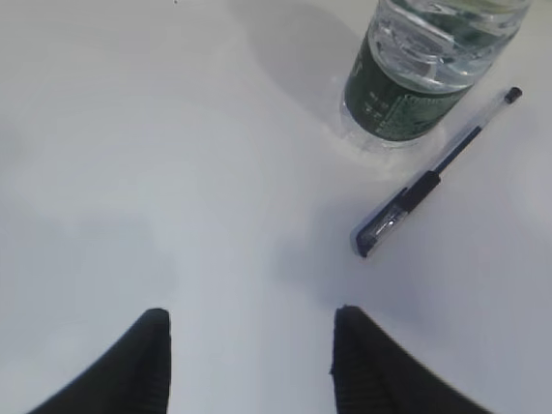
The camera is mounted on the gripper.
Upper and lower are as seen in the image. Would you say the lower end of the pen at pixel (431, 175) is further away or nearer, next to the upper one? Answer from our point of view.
Nearer

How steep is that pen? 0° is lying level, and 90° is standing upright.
3 degrees

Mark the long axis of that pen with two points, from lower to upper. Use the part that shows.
(357, 251) and (517, 87)

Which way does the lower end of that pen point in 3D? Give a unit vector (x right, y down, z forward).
[-0.70, 0.67, -0.27]

